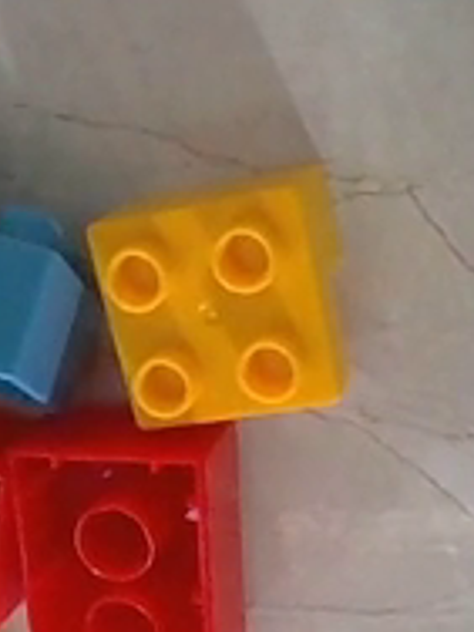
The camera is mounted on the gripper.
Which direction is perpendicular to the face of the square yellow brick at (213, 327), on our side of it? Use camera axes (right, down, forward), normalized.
x=-0.23, y=0.28, z=-0.93
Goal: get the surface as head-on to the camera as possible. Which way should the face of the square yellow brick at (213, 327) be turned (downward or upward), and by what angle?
Turn it up by 17 degrees
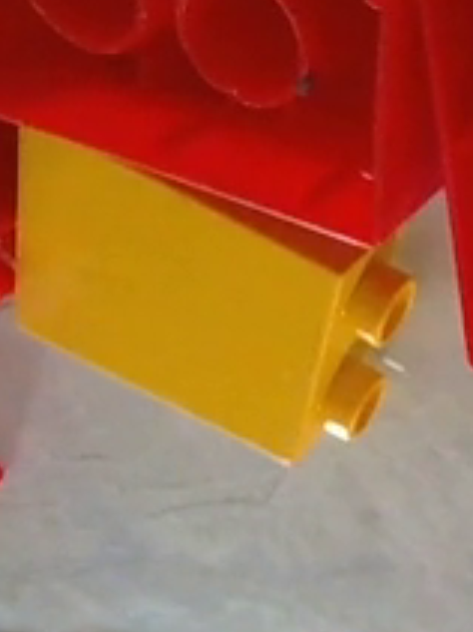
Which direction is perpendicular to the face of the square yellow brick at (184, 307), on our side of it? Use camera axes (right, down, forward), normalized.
x=-0.52, y=0.51, z=-0.69
